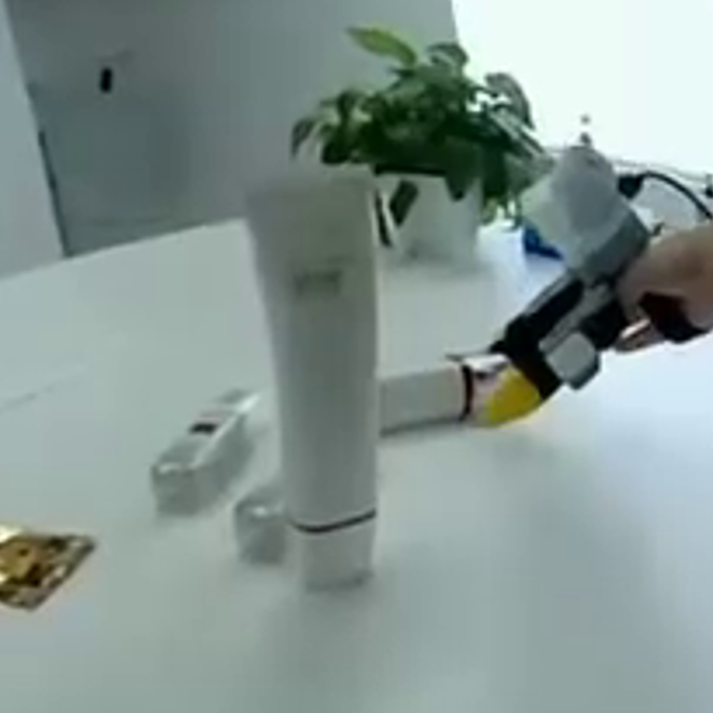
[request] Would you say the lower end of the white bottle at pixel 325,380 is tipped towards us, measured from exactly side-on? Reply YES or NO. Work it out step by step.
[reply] Ends: lower 331,586; upper 302,176
Axis, upper to lower (right, down, forward): (0.03, 0.96, 0.29)
Result: NO
